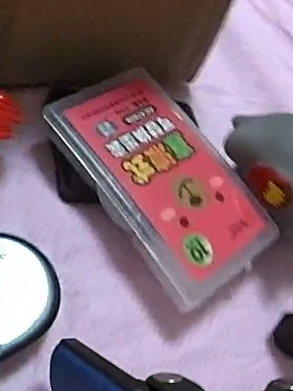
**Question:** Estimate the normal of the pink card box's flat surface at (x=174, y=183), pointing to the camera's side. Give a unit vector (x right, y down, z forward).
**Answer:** [0.39, -0.51, -0.77]

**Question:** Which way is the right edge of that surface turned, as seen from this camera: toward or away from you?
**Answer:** away

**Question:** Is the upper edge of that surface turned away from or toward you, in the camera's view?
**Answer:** away

